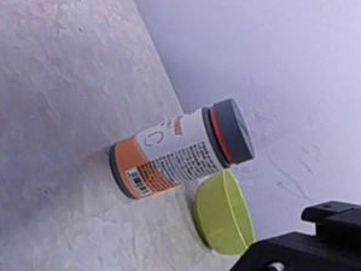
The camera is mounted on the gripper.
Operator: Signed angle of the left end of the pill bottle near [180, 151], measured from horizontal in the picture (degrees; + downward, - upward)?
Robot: 23
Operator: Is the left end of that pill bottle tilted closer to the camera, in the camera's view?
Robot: no
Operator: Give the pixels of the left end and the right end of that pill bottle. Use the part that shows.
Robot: [115, 180] and [245, 124]
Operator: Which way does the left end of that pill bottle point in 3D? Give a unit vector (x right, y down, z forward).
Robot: x=-0.89, y=0.40, z=0.22
